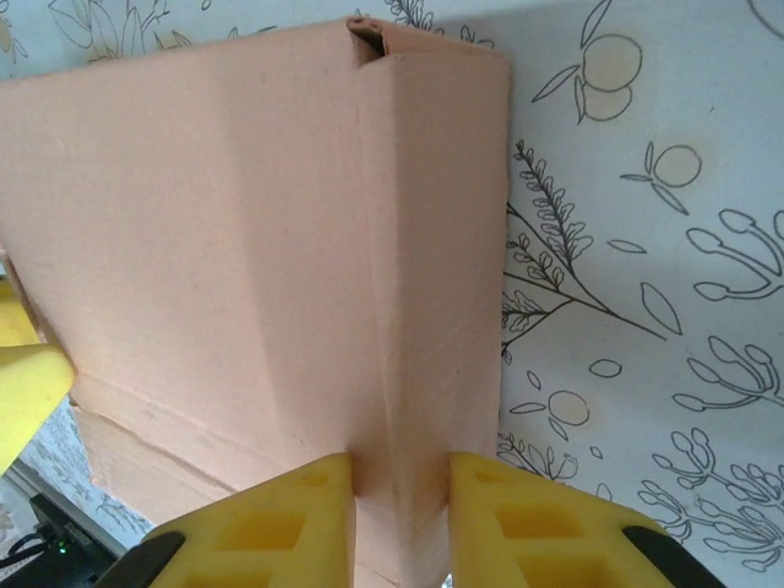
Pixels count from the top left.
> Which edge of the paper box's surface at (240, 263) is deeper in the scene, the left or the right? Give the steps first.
Normal (right, down, forward): [-0.55, 0.35, -0.76]
Result: left
